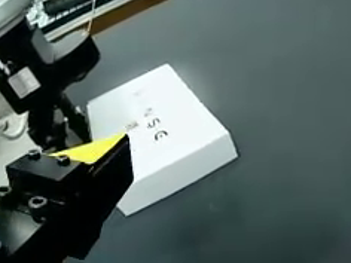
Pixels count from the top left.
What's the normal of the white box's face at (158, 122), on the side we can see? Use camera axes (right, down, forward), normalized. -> [-0.36, -0.71, -0.61]
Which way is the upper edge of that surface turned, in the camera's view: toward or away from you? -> Away
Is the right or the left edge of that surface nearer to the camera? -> Right
